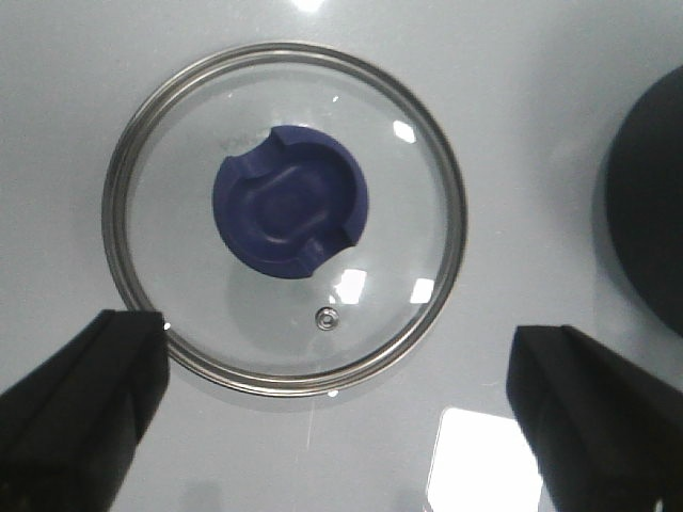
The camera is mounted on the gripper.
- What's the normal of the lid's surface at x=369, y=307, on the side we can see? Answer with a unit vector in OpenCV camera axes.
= [0.08, -0.05, -1.00]
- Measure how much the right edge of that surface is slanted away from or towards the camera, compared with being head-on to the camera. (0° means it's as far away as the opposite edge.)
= away by 8°
